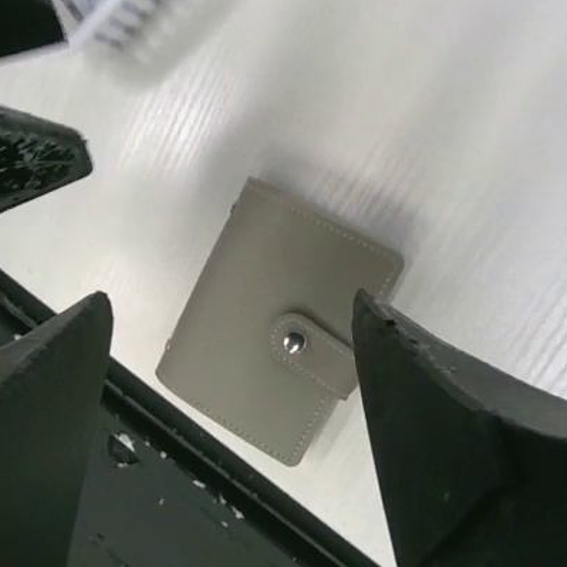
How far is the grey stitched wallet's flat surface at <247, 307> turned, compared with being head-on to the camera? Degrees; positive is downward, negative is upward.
7

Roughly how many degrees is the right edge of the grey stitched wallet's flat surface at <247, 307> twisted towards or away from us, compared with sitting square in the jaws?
towards by 21 degrees

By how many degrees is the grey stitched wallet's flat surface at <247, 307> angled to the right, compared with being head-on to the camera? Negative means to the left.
-20

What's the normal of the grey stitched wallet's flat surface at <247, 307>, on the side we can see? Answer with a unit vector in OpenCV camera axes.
(-0.28, 0.07, -0.96)

